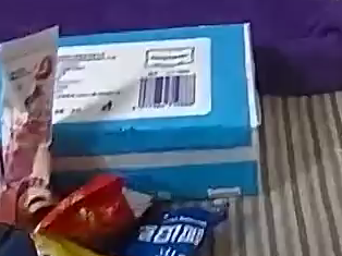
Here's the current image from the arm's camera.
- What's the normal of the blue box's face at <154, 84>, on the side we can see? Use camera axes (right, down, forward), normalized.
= (-0.13, -0.70, -0.71)
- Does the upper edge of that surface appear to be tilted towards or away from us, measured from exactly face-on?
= away from us
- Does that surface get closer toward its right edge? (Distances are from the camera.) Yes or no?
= yes
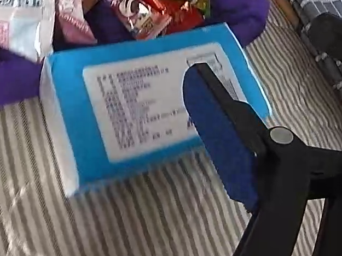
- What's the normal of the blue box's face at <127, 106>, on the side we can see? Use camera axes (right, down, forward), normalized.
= (0.41, -0.30, -0.86)
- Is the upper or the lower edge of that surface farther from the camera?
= the upper edge
